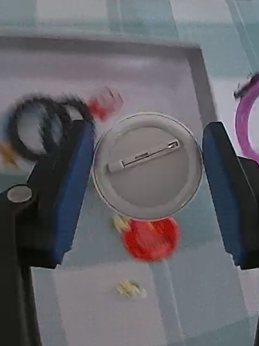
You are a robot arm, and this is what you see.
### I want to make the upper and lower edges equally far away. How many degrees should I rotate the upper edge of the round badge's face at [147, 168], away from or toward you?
Turn it 2° away from me.

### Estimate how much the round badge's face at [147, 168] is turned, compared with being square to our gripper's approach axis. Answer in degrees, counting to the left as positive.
2

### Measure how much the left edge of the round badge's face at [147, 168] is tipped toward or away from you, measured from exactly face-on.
0°.

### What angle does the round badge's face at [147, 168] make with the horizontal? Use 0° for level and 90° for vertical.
22°.

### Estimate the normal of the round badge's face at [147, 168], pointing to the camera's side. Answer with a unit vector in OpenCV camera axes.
[-0.06, 0.04, -1.00]

